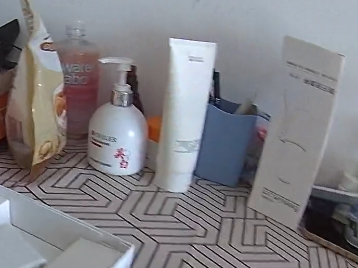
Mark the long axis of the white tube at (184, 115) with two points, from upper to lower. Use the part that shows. (195, 39) and (168, 191)
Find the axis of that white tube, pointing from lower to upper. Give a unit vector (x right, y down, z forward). x=0.21, y=-0.95, z=-0.25
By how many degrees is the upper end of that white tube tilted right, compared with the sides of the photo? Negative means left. 10
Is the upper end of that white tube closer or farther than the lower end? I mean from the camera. closer
